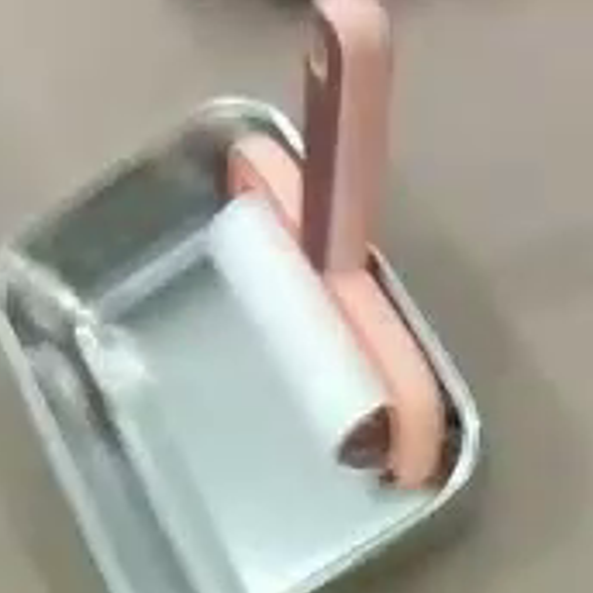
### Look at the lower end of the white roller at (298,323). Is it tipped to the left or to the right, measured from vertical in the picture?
Right.

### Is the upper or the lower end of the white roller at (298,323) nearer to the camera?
Lower.

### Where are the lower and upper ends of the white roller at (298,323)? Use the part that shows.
(368,443) and (227,204)

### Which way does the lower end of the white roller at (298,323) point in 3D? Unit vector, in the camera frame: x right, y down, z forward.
x=0.43, y=0.75, z=-0.50

